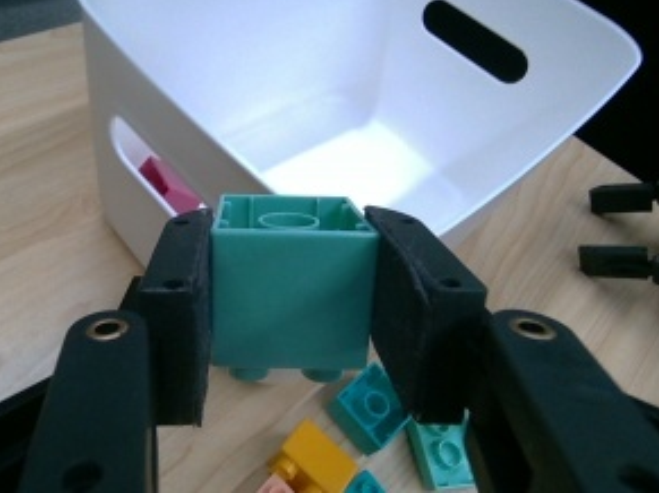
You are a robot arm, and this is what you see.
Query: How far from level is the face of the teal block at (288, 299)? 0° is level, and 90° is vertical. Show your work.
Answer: Normal (right, down, forward): (0.15, 0.28, -0.95)
Up: (0.33, -0.56, -0.76)
Result: 52°
